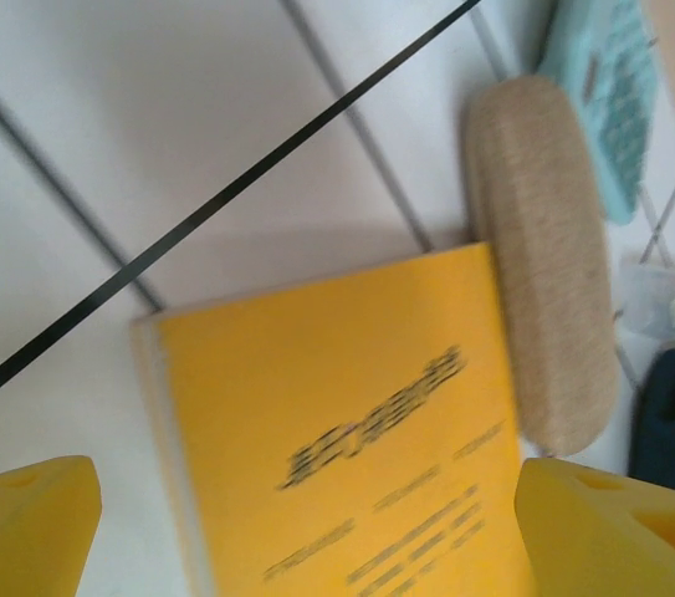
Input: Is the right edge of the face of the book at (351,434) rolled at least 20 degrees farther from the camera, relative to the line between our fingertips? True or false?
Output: true
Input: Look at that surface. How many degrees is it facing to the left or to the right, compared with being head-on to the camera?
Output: 42 degrees right
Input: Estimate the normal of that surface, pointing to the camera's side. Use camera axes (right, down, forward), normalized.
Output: [0.64, -0.04, -0.77]
